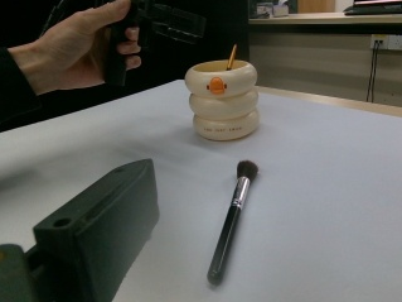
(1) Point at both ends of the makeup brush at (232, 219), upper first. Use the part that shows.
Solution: (249, 161) and (212, 284)
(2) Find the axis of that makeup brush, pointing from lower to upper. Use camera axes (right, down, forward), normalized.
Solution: (0.31, -0.51, 0.80)
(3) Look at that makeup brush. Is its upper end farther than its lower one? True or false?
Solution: True
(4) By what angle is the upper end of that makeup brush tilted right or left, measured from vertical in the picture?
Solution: Right by 17°
